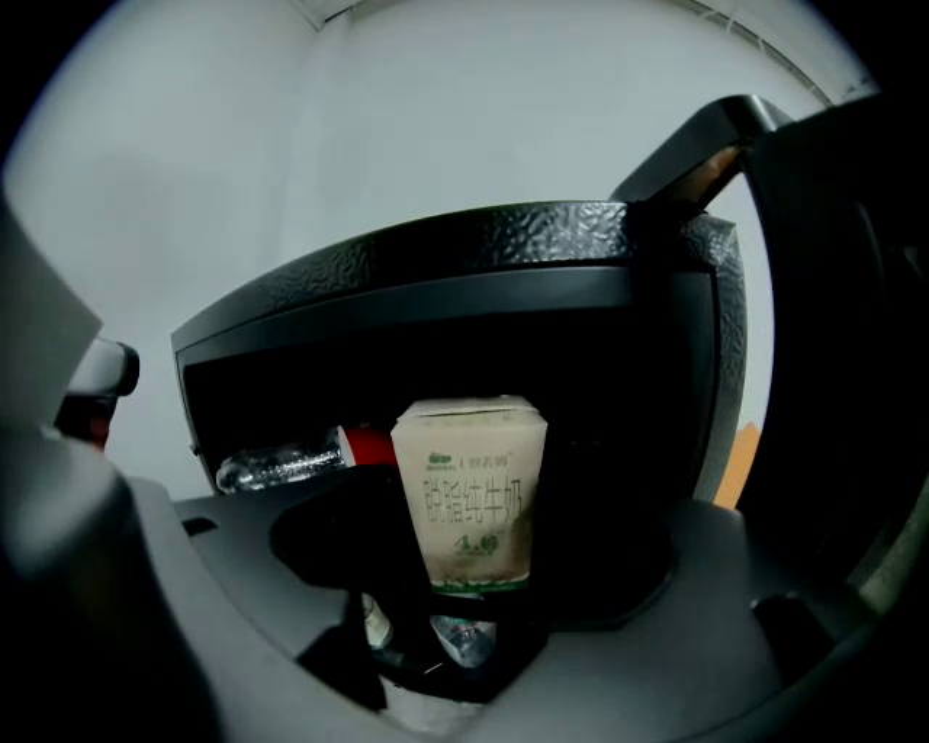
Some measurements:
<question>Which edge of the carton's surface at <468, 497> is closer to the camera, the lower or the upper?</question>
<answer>The upper edge</answer>
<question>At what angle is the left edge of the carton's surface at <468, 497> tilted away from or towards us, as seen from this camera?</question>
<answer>3° away from us</answer>
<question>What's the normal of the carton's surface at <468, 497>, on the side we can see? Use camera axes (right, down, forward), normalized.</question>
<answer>x=-0.06, y=0.12, z=-0.99</answer>
